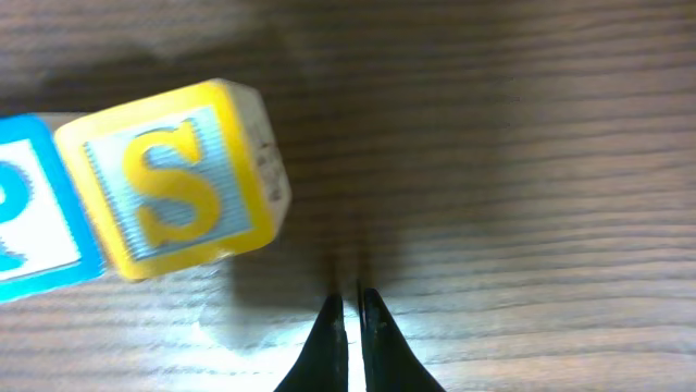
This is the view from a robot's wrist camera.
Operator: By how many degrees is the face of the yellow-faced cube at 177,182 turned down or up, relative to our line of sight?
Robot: 12° down
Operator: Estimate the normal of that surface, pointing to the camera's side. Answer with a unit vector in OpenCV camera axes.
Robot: (0.07, 0.23, -0.97)
